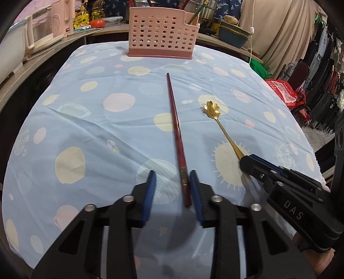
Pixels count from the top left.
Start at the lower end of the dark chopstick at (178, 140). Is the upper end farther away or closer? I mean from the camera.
farther away
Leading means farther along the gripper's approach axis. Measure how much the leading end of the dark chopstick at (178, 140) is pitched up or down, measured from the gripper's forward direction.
up by 40°
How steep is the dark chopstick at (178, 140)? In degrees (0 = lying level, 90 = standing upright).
1°
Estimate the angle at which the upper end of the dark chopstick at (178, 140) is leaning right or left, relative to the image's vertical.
left by 9°
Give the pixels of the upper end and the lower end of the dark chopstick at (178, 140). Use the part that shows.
(167, 73) and (188, 206)
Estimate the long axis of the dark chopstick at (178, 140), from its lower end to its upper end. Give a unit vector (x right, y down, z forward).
[-0.10, -0.82, 0.57]
